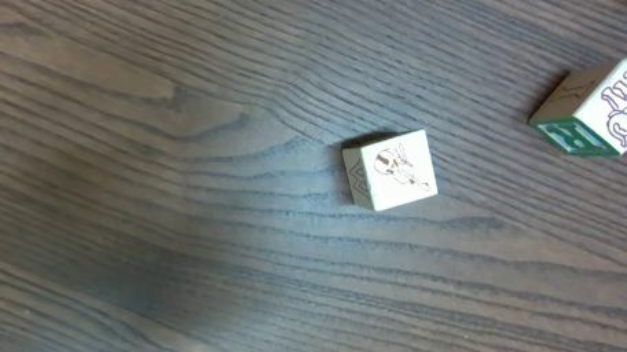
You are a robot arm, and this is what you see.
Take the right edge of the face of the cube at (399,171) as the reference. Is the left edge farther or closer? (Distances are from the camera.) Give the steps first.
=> Normal (right, down, forward): x=0.22, y=0.05, z=-0.97
Result: closer
